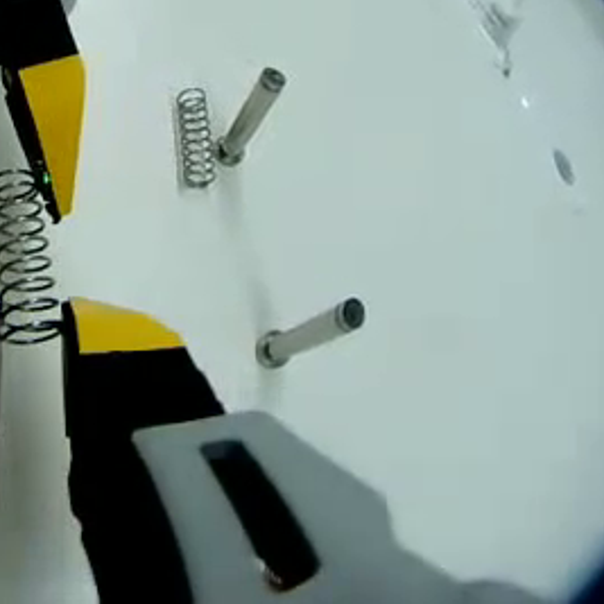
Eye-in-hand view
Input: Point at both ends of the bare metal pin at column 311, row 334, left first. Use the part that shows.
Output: column 257, row 356 and column 364, row 308
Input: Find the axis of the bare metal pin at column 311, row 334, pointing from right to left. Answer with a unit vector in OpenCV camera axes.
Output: (-0.53, 0.27, 0.81)
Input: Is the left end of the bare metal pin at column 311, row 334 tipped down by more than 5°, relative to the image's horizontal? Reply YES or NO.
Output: YES
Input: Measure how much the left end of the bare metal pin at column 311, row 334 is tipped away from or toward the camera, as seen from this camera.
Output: away from the camera by 55°
